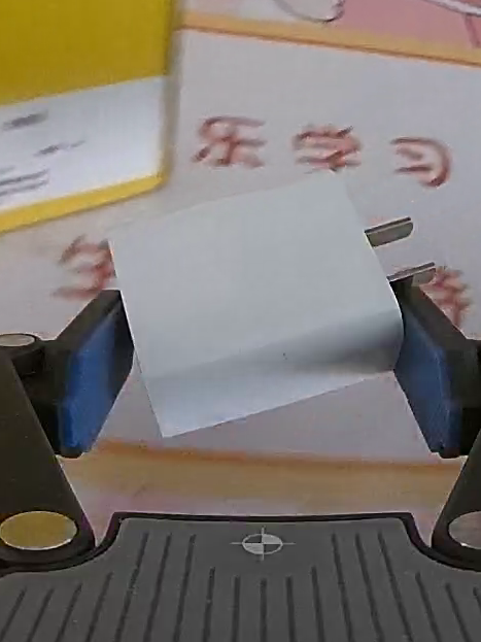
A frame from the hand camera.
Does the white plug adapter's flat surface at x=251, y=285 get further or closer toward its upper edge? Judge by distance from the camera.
Further.
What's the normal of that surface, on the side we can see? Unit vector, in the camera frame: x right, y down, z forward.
x=-0.07, y=-0.47, z=-0.88
